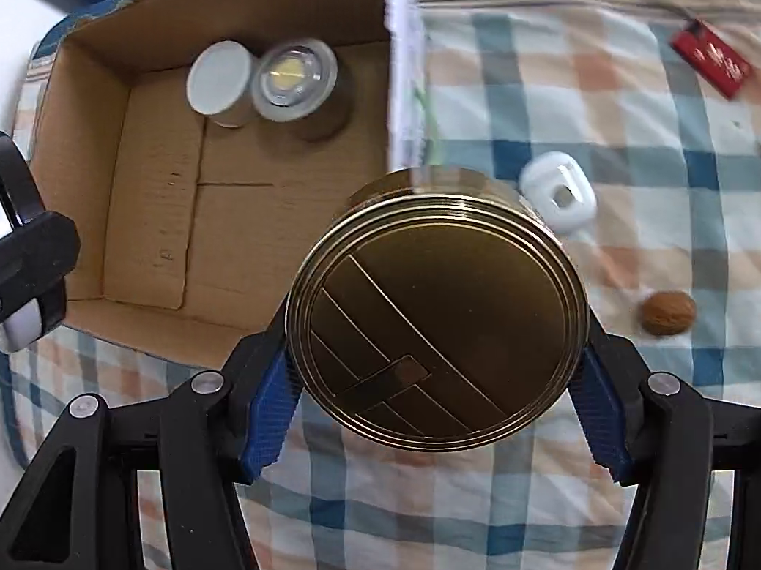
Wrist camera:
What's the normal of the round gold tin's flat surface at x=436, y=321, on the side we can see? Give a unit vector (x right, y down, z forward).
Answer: [-0.12, 0.36, -0.93]
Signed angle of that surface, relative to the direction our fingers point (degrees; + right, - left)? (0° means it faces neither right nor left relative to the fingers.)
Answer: -1
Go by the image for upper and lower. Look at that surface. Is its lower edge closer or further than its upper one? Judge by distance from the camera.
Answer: Further.
